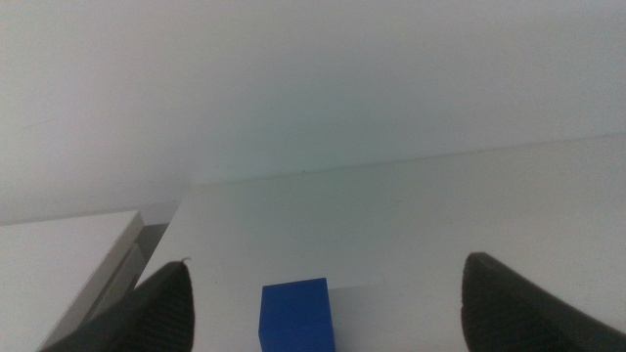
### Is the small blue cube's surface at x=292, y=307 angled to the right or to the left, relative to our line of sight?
To the left.

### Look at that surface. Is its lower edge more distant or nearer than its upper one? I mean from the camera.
Nearer.

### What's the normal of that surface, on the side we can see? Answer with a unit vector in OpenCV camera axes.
(-0.13, -0.88, -0.46)

